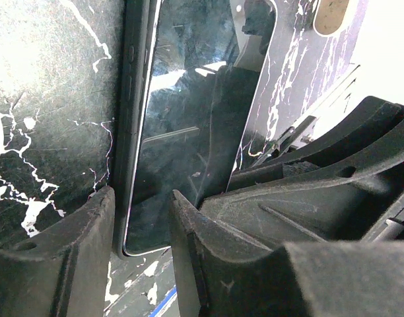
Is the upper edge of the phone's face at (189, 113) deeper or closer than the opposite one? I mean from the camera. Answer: closer
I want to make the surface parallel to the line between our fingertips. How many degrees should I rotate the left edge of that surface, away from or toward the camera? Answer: turn it 32° away from the camera
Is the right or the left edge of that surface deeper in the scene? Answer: right
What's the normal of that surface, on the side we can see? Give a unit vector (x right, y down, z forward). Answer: x=0.67, y=0.40, z=-0.63
